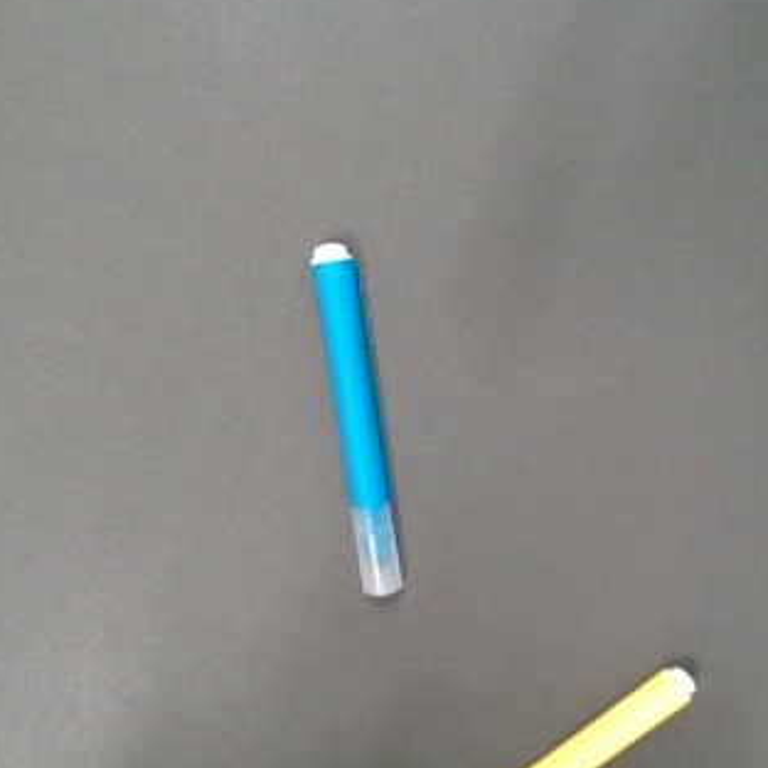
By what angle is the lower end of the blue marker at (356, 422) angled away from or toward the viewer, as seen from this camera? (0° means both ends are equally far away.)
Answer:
7° away from the viewer.
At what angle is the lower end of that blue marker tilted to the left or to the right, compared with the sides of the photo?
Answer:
9° to the right.
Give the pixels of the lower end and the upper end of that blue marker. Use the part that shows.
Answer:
(385, 596) and (327, 243)
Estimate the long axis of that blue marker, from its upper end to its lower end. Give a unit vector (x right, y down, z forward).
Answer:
[0.15, 0.98, 0.08]
